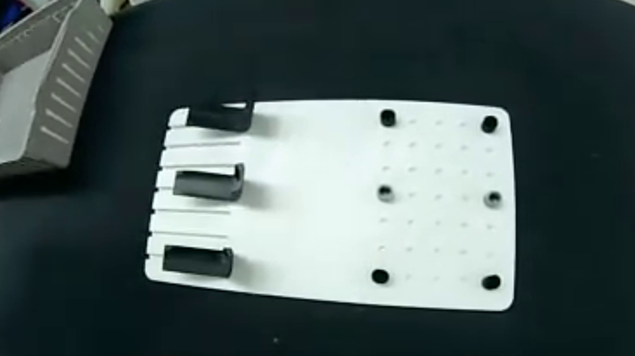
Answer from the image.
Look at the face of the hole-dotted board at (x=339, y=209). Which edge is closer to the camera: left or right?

Right

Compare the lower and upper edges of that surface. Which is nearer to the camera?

Lower

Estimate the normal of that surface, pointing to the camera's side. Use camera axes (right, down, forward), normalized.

[-0.20, -0.29, -0.94]

